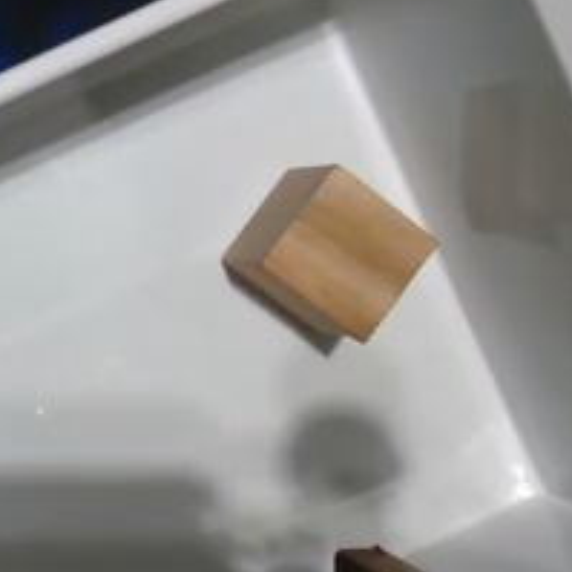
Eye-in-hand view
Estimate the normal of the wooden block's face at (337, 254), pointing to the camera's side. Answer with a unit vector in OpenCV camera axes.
[0.35, 0.04, -0.94]
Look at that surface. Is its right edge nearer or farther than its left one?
farther
